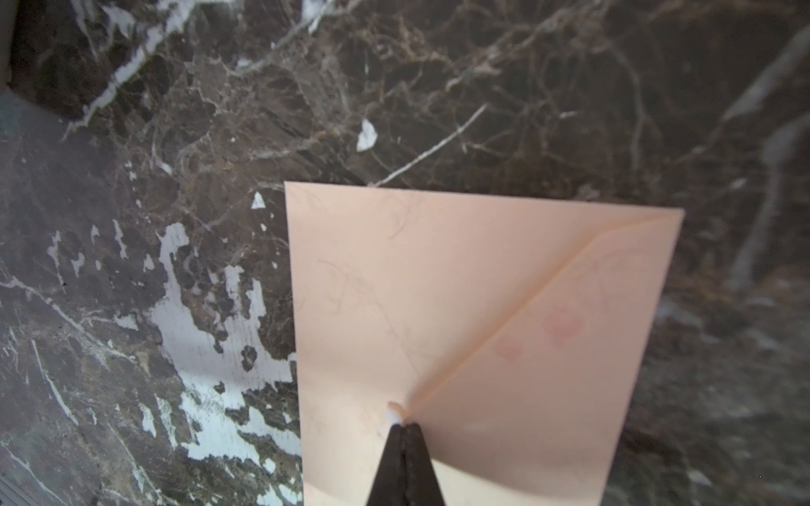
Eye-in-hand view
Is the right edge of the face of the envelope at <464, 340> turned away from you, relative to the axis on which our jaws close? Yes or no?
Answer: No
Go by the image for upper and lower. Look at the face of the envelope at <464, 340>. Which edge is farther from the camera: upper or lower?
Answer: The lower edge
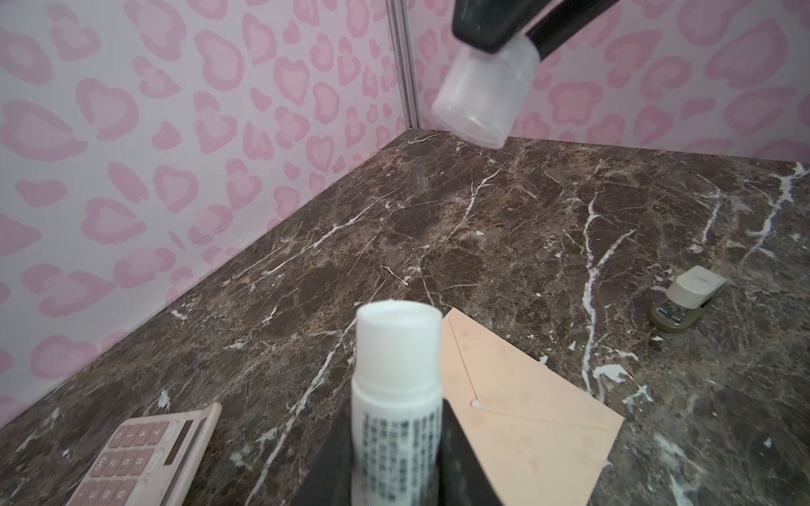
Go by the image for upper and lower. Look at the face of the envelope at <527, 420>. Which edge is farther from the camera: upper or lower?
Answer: The upper edge
